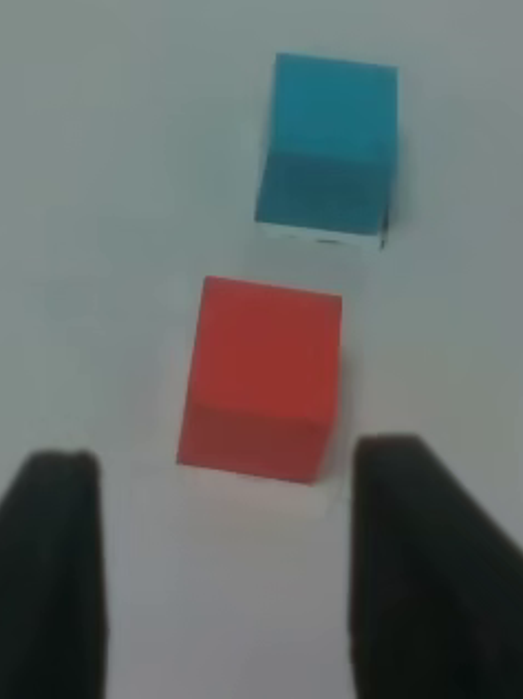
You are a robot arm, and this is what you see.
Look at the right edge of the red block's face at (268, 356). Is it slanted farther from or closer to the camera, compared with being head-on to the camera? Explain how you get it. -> Normal (right, down, forward): x=0.13, y=-0.44, z=-0.89
Result: farther from the camera
